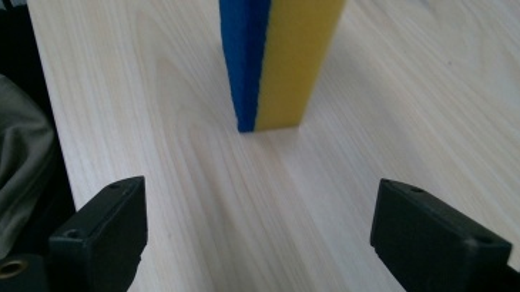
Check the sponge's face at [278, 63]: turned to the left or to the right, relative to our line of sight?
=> Right.
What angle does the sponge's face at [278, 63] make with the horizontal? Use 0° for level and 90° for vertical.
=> 88 degrees.
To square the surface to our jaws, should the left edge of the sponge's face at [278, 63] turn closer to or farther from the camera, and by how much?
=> Turn it farther from the camera by 8 degrees.
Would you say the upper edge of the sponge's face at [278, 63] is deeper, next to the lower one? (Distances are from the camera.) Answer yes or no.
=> No.
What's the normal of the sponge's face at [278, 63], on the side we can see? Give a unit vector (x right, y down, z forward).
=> (0.18, 0.88, -0.44)
